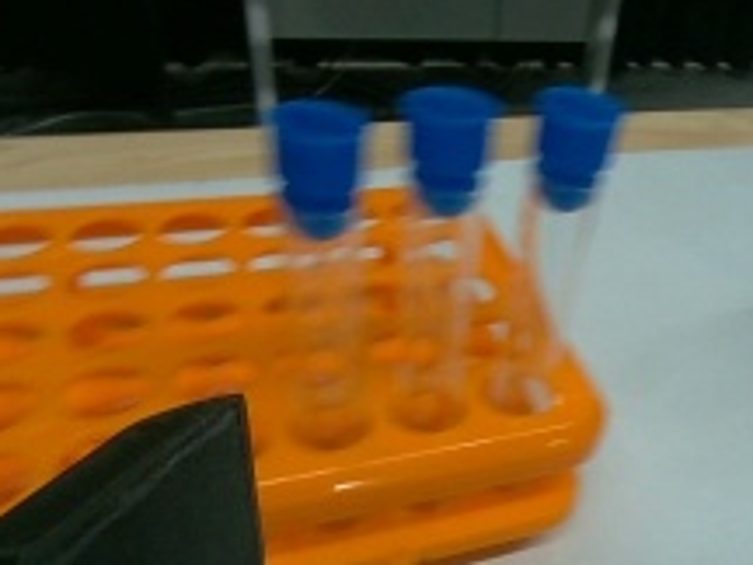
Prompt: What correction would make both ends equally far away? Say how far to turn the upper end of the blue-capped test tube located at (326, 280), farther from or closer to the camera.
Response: turn it 41° farther from the camera

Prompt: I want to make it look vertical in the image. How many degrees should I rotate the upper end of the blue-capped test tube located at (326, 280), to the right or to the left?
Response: turn it 2° to the right

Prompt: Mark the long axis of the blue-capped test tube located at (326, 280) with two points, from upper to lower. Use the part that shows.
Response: (319, 100) and (333, 448)

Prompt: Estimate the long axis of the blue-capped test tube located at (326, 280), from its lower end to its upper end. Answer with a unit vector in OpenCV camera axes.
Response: (0.03, -0.78, -0.62)

